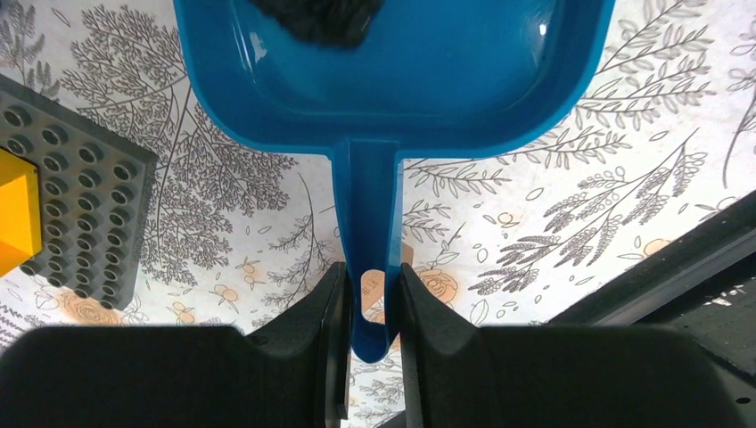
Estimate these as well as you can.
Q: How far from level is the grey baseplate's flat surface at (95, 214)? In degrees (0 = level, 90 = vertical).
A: 1°
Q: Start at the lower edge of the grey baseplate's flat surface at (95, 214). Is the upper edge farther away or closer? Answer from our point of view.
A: closer
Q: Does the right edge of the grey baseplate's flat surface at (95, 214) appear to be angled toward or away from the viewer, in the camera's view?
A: toward
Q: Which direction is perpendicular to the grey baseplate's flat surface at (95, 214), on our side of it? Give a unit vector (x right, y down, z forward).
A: [-0.14, 0.58, -0.80]
